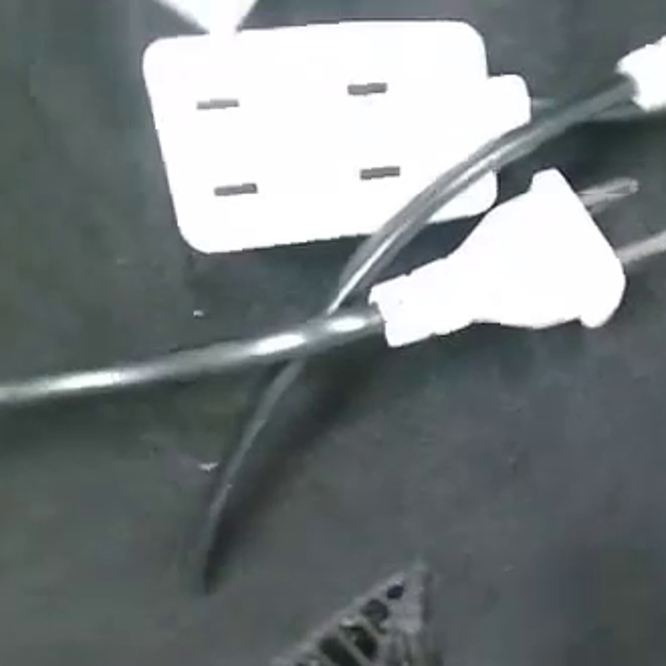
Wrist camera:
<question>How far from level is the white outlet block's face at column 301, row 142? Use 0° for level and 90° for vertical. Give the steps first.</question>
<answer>Normal (right, down, forward): [-0.03, 0.13, -0.99]
Up: [-0.04, 0.17, -0.98]
Result: 2 degrees</answer>
